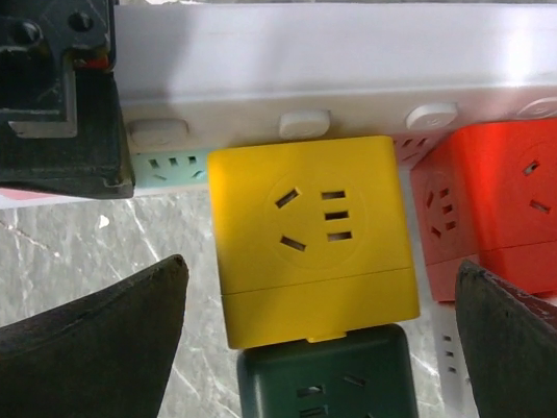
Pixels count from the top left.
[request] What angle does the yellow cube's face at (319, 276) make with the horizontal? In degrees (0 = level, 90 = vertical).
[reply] 35 deg
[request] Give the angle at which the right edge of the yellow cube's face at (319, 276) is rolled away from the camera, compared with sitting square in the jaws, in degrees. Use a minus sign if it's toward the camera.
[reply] 9
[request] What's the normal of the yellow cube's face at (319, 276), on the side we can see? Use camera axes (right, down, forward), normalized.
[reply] x=0.03, y=-0.18, z=-0.98
